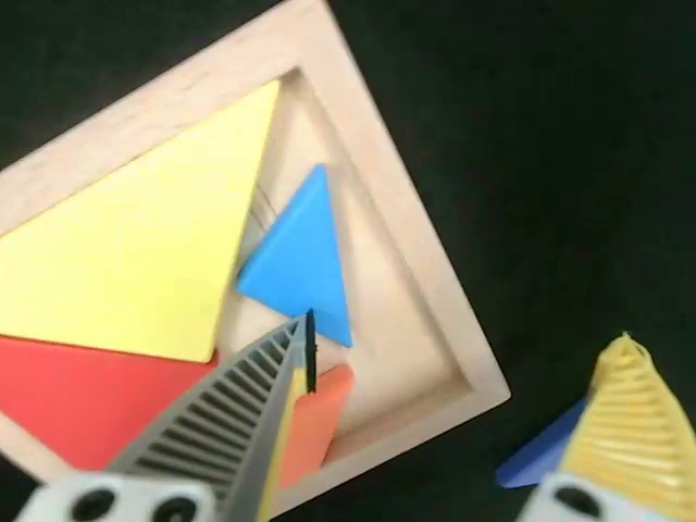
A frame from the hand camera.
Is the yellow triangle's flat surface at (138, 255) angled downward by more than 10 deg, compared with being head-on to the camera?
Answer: yep
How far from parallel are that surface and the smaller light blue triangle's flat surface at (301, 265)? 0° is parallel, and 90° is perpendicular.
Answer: 3 deg
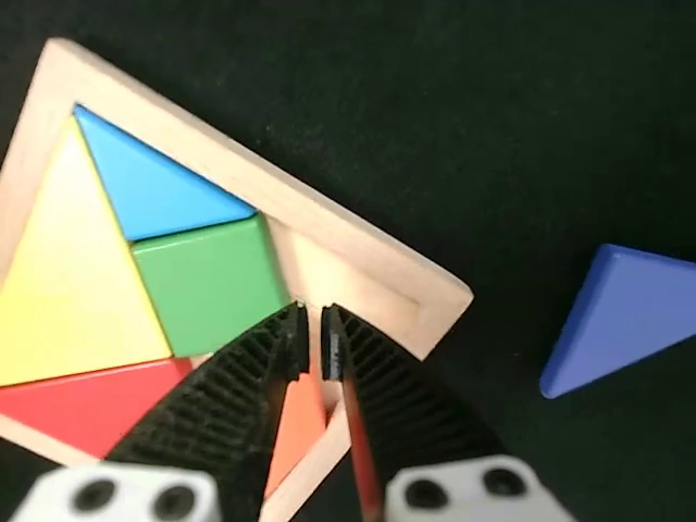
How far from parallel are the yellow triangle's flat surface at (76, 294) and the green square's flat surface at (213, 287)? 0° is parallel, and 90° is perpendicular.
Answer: 2 deg
